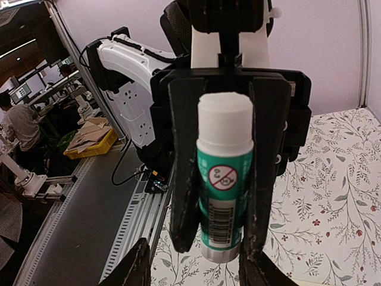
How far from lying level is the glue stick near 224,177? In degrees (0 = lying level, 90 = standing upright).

67 degrees

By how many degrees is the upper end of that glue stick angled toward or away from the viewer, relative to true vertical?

15 degrees away from the viewer

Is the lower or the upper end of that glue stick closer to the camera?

The upper end

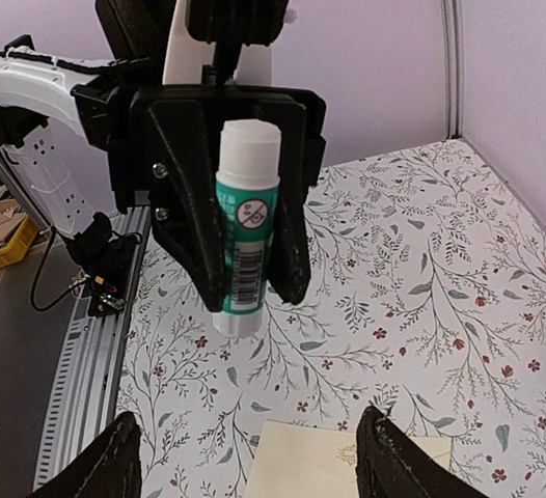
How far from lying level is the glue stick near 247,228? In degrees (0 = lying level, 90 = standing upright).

65 degrees

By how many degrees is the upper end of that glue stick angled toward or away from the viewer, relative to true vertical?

12 degrees away from the viewer

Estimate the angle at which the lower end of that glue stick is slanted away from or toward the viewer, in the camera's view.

28 degrees away from the viewer

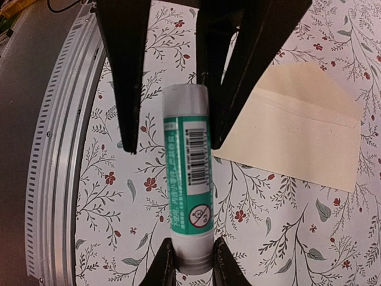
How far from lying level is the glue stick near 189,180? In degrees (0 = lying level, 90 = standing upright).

16 degrees

